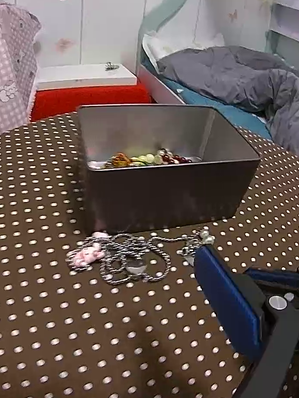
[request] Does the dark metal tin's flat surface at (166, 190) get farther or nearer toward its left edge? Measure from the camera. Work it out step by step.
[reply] Normal (right, down, forward): x=0.28, y=0.70, z=-0.65
Result: nearer
